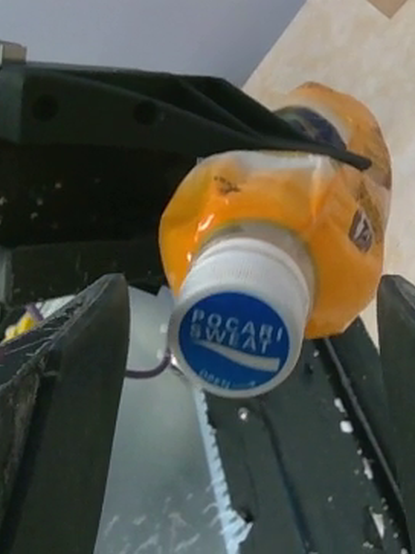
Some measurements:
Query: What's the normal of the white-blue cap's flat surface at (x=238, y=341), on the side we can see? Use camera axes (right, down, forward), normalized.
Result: [-0.17, 0.36, -0.92]
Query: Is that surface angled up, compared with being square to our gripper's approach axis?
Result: yes
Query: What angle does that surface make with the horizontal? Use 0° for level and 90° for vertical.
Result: 64 degrees
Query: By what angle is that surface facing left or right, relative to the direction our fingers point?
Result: 6 degrees left
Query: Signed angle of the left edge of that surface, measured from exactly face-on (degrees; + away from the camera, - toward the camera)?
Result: 8
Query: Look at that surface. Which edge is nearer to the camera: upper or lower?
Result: the upper edge
